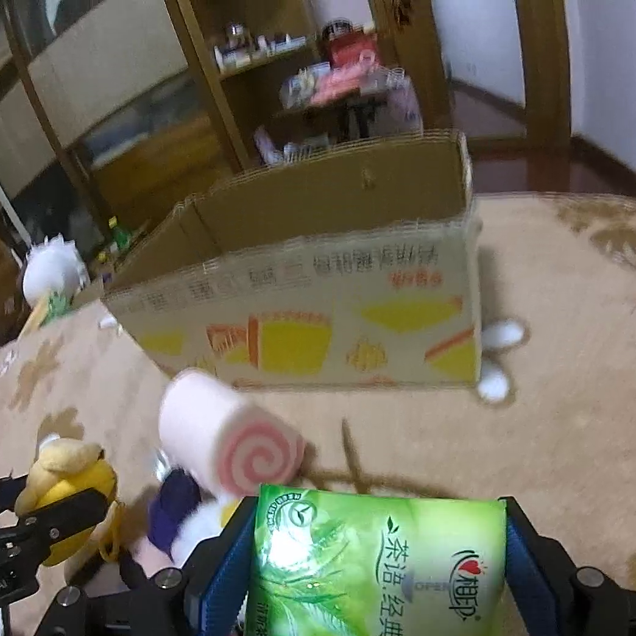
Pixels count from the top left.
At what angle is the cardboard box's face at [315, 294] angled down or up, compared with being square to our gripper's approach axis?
Down by 44°.
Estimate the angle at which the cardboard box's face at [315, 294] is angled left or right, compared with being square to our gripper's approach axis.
Left by 11°.
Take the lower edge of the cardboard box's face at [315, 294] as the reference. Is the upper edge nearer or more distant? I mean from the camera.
Nearer.
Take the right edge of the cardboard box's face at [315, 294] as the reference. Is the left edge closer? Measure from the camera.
Nope.
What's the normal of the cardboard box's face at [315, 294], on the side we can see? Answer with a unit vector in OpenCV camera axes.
(-0.24, 0.71, -0.67)
